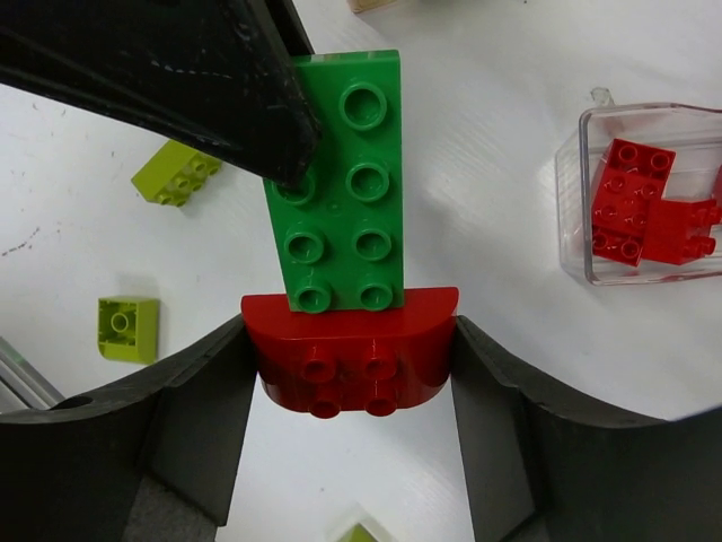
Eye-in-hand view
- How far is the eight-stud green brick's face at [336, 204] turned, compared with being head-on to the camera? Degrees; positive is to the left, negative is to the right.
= 5
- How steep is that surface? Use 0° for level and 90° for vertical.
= 35°
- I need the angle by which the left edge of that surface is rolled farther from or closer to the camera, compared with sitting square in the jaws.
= 0°
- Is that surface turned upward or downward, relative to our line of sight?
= downward
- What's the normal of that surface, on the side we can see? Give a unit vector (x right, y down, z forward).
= (-0.03, 0.60, -0.80)
